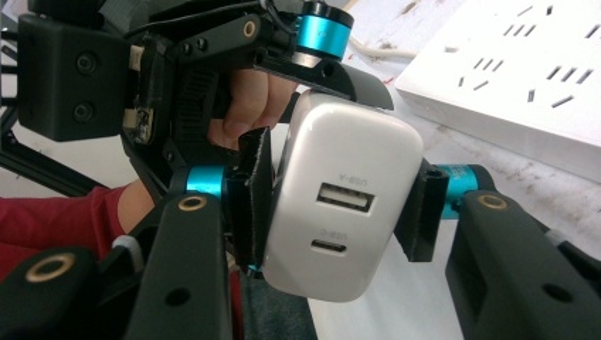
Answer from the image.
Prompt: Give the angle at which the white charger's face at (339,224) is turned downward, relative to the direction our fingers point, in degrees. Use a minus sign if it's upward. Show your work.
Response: Normal (right, down, forward): (-0.01, 0.27, -0.96)
Fingers: (-0.01, -0.31, 0.95)
Result: -2

